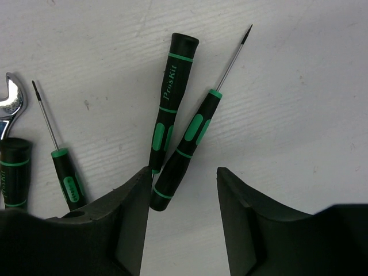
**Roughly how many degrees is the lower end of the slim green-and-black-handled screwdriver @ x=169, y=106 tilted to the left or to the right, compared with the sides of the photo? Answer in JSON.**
{"direction": "left", "degrees": 13}

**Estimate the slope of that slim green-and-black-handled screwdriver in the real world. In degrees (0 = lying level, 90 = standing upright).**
4 degrees

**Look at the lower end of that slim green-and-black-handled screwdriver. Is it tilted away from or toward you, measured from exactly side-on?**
away

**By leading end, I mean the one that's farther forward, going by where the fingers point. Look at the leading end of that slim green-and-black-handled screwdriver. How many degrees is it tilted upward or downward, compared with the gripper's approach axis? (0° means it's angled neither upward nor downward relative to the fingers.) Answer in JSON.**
{"direction": "up", "degrees": 63}

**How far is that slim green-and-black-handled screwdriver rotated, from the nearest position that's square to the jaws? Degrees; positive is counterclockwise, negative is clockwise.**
-16

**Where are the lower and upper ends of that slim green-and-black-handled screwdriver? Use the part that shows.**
x=153, y=173 and x=185, y=35

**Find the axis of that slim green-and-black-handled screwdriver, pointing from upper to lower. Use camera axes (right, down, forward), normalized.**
[-0.24, 0.91, 0.34]

